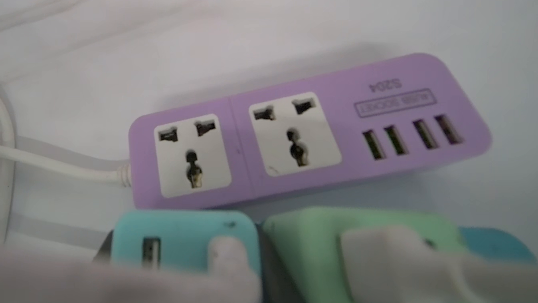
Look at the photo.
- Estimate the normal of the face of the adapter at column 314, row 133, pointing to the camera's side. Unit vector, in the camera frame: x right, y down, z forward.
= [0.16, -0.24, -0.96]
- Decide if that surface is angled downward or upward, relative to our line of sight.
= Up
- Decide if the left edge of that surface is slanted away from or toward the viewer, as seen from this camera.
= Toward
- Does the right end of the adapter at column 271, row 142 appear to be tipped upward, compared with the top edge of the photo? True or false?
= True
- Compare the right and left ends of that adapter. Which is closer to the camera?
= The left end
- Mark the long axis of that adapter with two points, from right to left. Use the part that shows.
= column 476, row 100 and column 129, row 171
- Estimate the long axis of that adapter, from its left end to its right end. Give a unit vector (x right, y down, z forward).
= [0.95, -0.22, 0.21]
